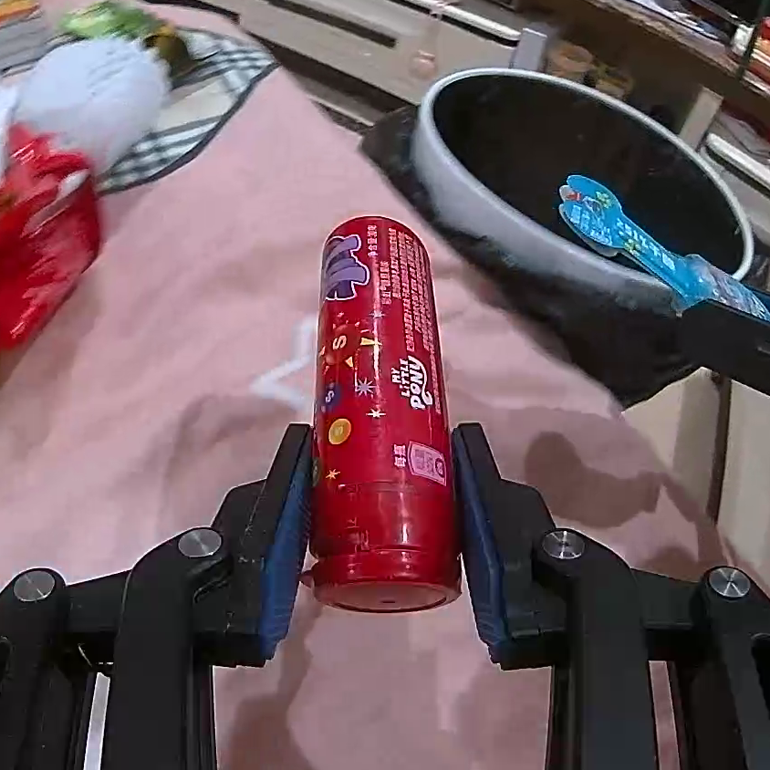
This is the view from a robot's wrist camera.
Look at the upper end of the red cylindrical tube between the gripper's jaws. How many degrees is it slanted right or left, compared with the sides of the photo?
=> 2° left
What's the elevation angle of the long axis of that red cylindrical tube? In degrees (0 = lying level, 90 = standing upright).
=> 3°
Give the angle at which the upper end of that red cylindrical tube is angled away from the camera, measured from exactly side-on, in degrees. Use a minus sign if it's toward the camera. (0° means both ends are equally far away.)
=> 30
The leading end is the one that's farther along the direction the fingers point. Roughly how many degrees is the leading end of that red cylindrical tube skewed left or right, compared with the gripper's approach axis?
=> 2° left
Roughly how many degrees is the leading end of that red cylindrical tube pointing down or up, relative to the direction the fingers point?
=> 37° up
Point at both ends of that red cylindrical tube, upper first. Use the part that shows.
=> [374, 216] and [391, 611]
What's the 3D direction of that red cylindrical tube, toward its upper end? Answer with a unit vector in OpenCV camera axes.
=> x=-0.04, y=-0.87, z=0.49
